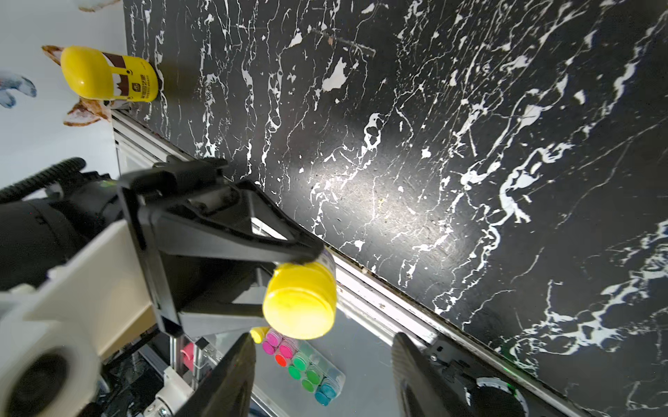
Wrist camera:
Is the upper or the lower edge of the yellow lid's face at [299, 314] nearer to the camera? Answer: the upper edge
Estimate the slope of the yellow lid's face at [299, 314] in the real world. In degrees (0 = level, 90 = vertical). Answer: 16°
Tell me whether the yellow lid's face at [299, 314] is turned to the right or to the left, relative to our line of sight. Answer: to the left
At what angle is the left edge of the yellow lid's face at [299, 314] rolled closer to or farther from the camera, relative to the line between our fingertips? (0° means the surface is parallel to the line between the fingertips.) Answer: farther from the camera by 10°
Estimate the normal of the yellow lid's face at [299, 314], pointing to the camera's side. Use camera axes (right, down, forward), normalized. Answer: (-0.15, 0.33, -0.93)
